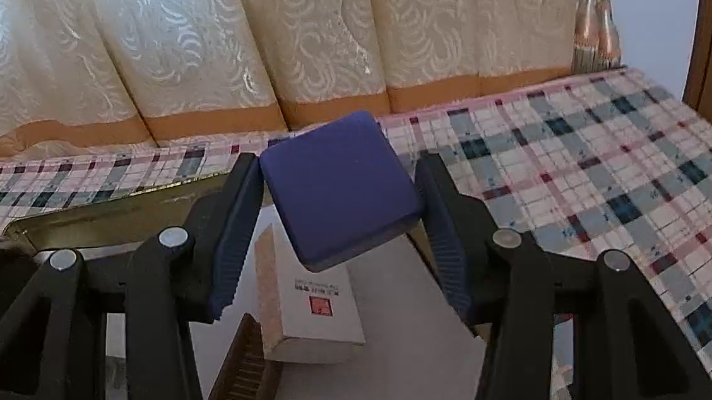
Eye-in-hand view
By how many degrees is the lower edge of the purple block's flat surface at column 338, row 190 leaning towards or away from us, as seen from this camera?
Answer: 22 degrees towards us
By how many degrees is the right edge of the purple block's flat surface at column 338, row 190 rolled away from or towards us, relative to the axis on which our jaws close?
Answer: 4 degrees towards us
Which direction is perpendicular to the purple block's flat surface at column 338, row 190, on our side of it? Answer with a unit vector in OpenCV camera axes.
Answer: x=-0.02, y=-0.34, z=-0.94
